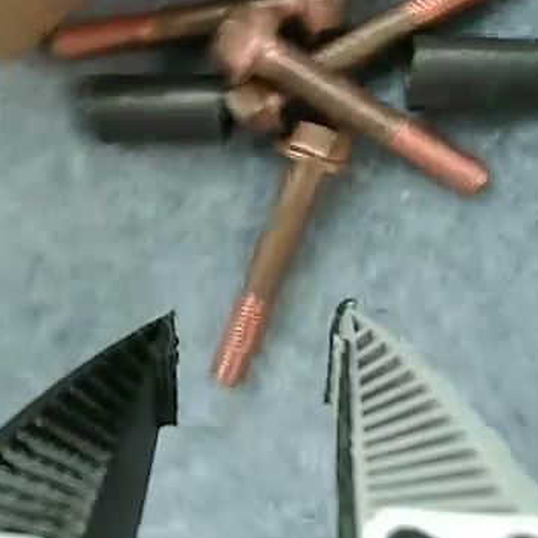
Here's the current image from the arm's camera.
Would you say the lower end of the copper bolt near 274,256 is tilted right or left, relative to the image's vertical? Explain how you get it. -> Ends: lower 222,384; upper 326,127
Result: left
